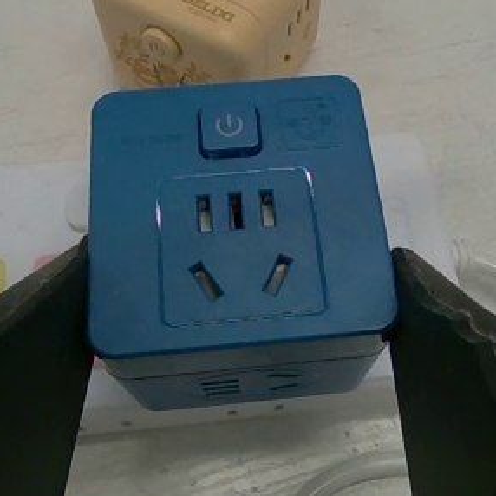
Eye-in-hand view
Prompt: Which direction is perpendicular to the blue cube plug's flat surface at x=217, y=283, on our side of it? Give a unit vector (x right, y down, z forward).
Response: (0.01, -0.37, -0.93)

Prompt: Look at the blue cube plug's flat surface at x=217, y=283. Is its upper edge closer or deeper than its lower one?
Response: deeper

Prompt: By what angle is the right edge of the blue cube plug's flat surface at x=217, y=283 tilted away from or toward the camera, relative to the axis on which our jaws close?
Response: away from the camera by 2°

